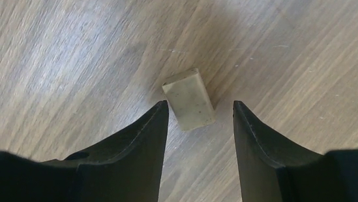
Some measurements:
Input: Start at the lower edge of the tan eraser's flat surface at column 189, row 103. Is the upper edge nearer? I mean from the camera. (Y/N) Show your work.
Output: Normal (right, down, forward): (-0.11, 0.42, -0.90)
Result: Y
